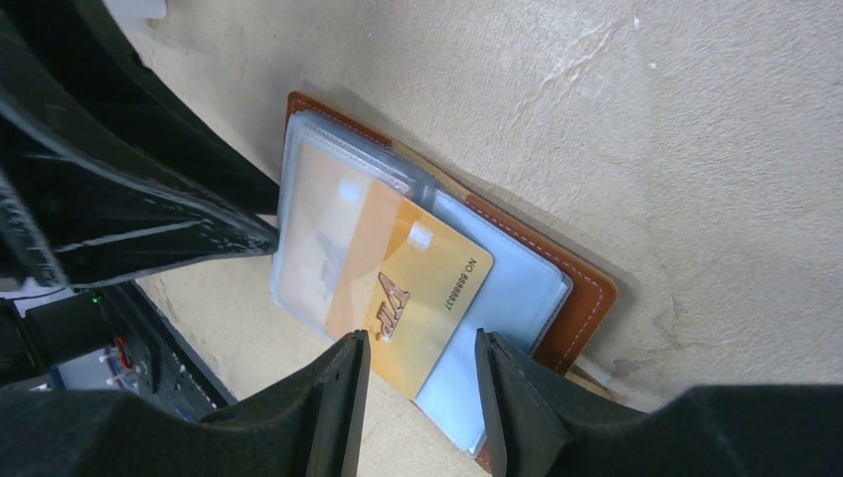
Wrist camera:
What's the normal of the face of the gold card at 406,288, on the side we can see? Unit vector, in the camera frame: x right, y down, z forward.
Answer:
(-0.53, 0.28, -0.80)
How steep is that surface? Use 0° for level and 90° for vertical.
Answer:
6 deg
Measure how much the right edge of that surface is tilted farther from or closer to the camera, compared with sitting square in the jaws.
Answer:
closer by 31 deg
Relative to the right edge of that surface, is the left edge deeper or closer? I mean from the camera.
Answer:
deeper
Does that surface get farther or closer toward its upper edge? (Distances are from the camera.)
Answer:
closer
